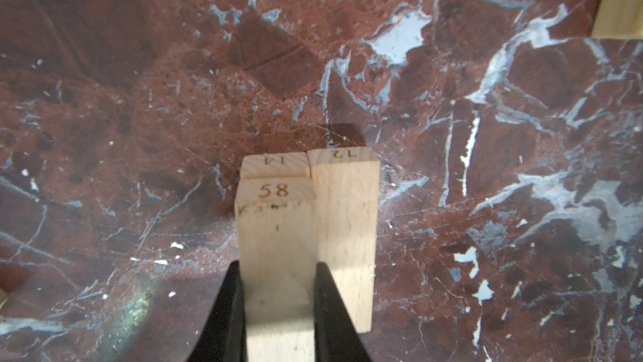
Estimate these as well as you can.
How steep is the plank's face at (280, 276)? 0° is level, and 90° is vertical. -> 2°
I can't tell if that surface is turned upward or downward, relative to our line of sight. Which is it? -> down
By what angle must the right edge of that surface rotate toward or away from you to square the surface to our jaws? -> turn it toward me by 2°
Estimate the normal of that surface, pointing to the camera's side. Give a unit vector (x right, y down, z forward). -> (0.17, 0.46, -0.87)
